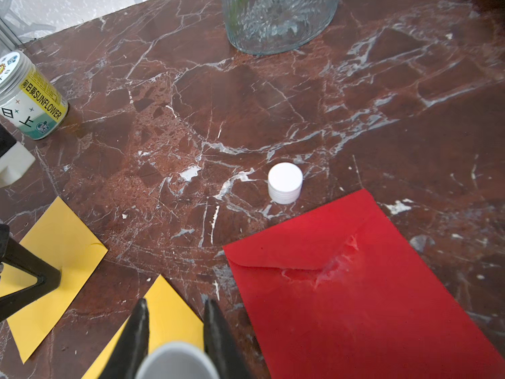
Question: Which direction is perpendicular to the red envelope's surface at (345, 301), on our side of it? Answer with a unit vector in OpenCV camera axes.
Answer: x=-0.04, y=-0.43, z=-0.90

